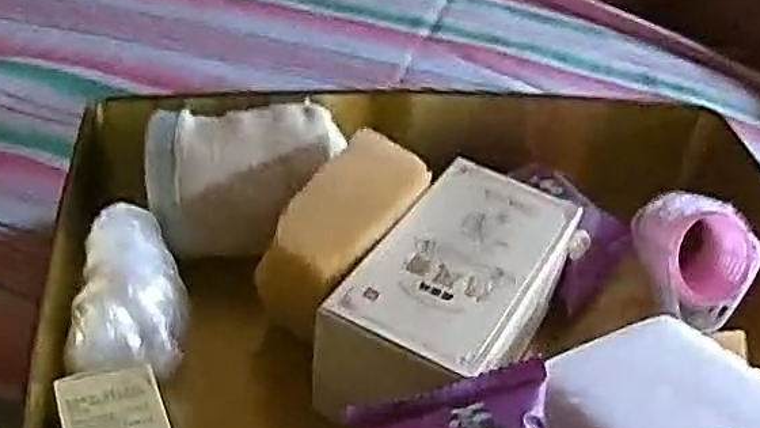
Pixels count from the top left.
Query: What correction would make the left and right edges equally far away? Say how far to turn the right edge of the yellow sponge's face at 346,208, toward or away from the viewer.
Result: Turn it toward the viewer by 5°
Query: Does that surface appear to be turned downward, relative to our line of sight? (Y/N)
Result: N
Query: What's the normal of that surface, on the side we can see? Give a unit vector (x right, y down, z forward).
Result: (0.08, -0.73, -0.68)
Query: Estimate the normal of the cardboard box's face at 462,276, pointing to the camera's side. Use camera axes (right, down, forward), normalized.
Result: (0.08, -0.78, -0.63)
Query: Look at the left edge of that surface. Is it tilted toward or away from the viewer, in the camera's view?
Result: Toward the viewer
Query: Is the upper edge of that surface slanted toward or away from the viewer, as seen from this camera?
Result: Away from the viewer
